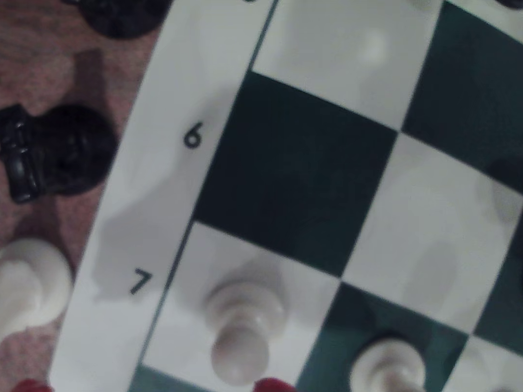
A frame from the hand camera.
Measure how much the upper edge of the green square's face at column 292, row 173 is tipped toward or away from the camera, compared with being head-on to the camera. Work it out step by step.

Normal (right, down, forward): x=-0.01, y=0.10, z=-0.99
Result: 4 deg toward the camera

